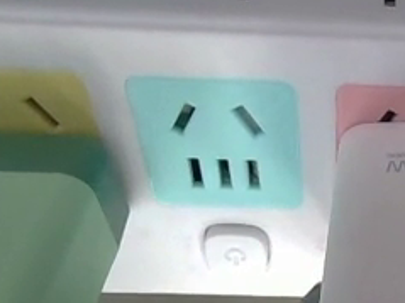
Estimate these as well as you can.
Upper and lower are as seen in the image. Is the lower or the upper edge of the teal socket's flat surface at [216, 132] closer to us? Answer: the upper edge
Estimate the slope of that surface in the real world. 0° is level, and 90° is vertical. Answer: 3 degrees
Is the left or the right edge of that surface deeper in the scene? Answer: the left edge
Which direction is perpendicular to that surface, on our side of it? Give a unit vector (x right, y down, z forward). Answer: [-0.21, 0.56, -0.80]
